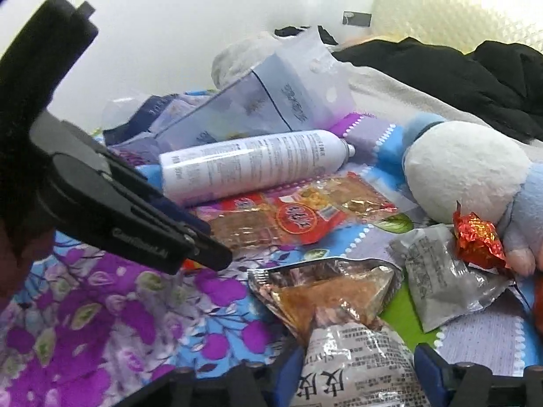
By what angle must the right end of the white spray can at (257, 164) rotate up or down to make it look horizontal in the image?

turn it 11 degrees down

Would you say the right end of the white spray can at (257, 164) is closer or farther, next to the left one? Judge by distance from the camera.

farther

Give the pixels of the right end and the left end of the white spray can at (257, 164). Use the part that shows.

(354, 149) and (162, 186)

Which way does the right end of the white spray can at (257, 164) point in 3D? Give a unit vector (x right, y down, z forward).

(0.91, -0.21, 0.36)

